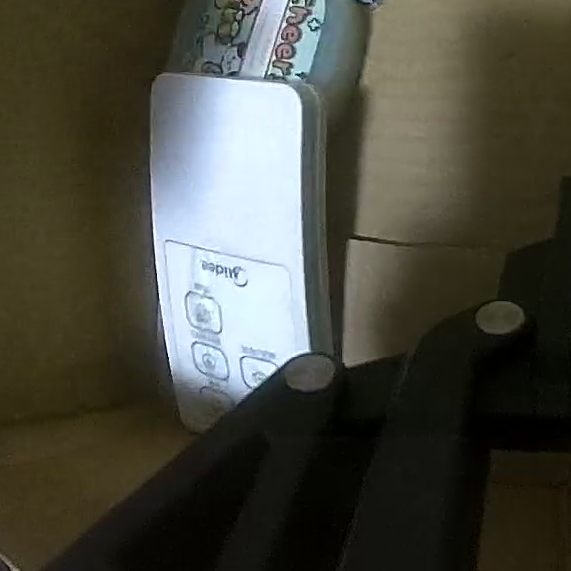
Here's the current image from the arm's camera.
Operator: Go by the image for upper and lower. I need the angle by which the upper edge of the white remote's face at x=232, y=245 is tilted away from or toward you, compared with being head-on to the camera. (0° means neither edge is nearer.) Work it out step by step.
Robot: Normal (right, down, forward): (-0.42, 0.31, -0.85)
Result: Toward me by 17°
